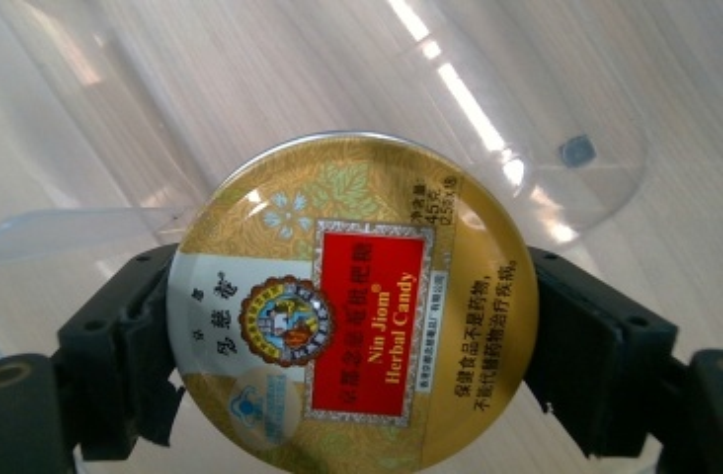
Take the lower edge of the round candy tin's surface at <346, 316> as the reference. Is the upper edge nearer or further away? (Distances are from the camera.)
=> nearer
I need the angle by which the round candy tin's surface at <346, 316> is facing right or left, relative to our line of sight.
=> 2 deg right
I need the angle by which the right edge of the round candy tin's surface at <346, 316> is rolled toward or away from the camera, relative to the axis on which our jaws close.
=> 4 deg toward
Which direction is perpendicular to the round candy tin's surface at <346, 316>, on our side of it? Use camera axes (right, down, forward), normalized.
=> [0.07, 0.17, -0.98]
